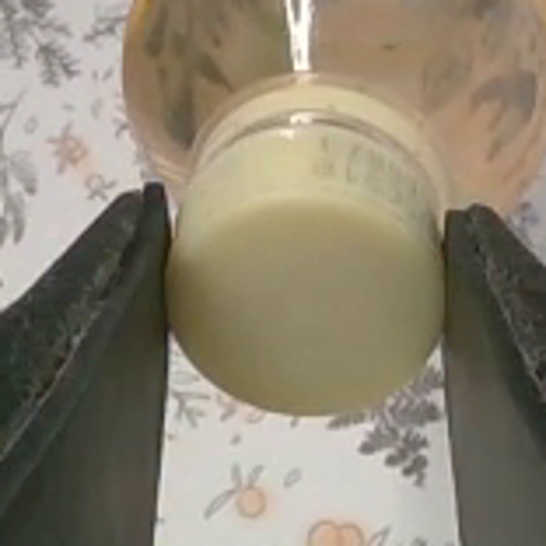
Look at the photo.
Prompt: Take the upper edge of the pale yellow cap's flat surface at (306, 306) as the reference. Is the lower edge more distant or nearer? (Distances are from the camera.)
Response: more distant

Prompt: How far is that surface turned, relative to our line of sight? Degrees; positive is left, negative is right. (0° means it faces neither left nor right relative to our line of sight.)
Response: -2

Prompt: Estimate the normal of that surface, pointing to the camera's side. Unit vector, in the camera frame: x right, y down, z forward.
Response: [0.01, 0.55, -0.84]

